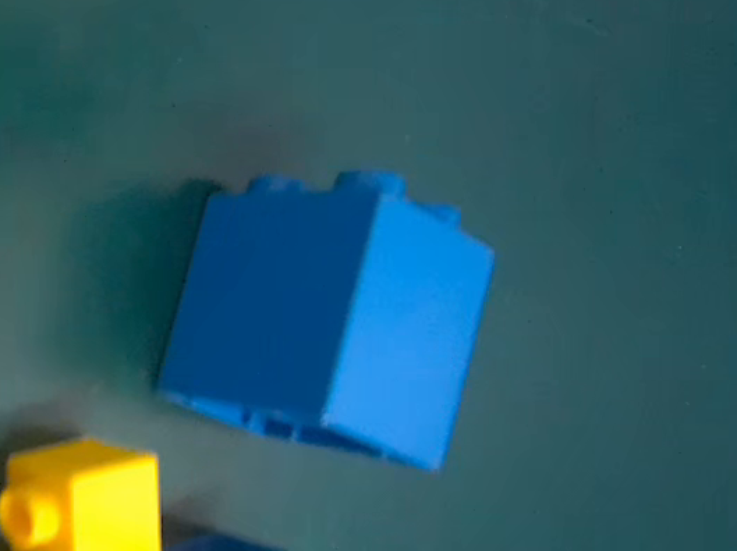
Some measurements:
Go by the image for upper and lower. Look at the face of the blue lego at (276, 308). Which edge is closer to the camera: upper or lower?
The lower edge
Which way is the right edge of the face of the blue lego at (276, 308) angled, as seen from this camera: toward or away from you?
Toward me
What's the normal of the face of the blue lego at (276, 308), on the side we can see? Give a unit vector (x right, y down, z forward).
x=-0.45, y=-0.26, z=-0.86
